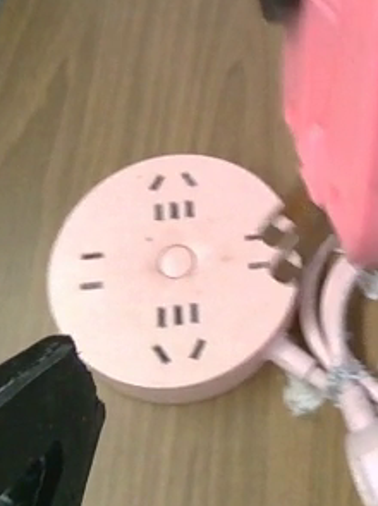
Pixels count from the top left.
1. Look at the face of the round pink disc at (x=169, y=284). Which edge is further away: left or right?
Left
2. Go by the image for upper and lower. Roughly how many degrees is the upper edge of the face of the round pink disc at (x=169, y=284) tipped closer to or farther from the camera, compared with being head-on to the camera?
Farther by 19 deg
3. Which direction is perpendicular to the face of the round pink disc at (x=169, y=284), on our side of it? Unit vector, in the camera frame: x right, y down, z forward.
x=-0.12, y=-0.36, z=-0.92
